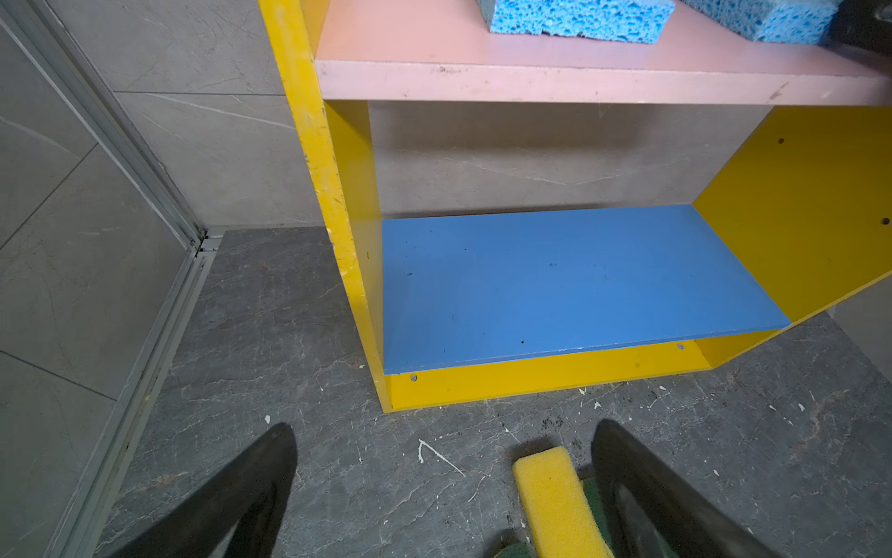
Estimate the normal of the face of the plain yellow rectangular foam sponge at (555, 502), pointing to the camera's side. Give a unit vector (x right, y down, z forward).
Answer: [0.06, -0.58, -0.81]
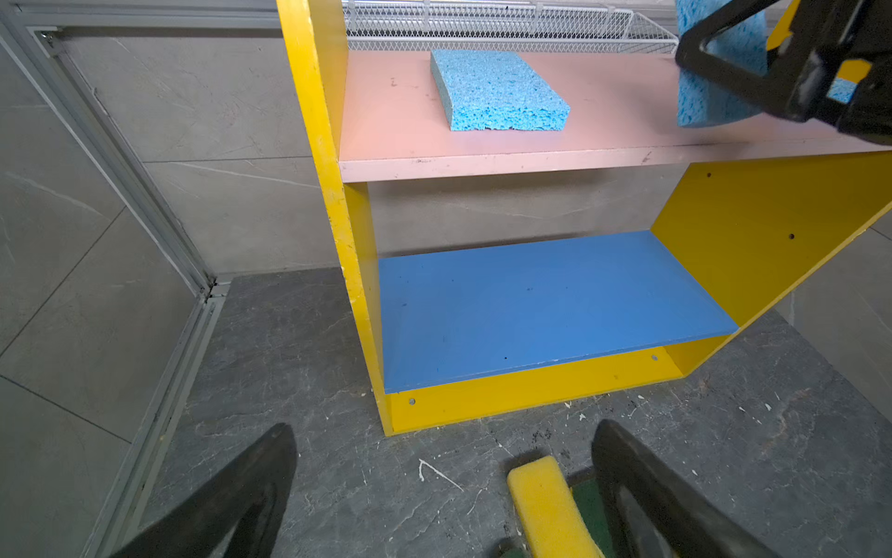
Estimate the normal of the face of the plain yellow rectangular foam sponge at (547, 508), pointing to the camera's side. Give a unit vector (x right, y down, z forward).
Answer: [0.04, -0.67, -0.75]
